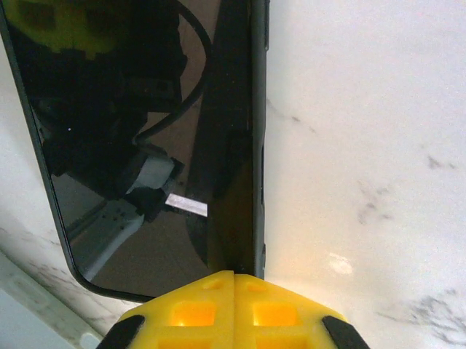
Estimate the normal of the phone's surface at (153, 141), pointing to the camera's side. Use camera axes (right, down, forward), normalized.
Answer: [-0.21, 0.32, -0.93]
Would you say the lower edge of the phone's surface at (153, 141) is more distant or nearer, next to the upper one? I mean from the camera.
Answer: More distant.
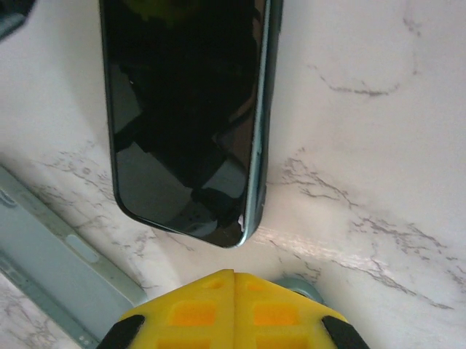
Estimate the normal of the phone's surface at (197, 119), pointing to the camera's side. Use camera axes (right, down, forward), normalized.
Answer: [-0.37, 0.29, -0.88]
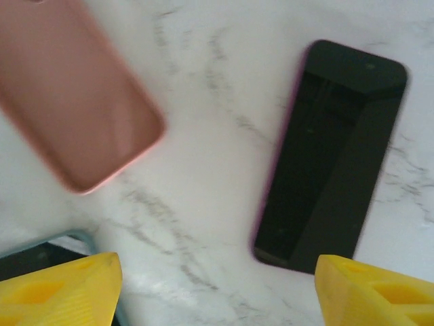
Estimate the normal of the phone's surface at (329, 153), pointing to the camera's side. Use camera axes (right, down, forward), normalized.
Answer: [0.06, 0.09, -0.99]
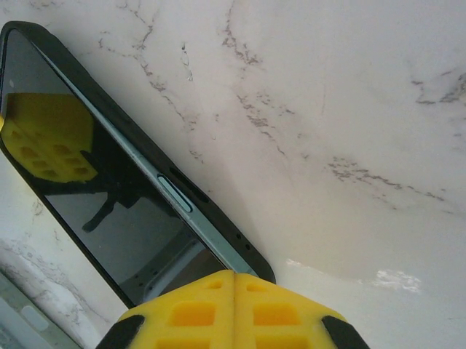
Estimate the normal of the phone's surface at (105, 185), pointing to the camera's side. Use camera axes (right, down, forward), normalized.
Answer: [-0.49, 0.33, -0.81]
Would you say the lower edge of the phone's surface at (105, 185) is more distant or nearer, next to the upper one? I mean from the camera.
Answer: More distant.
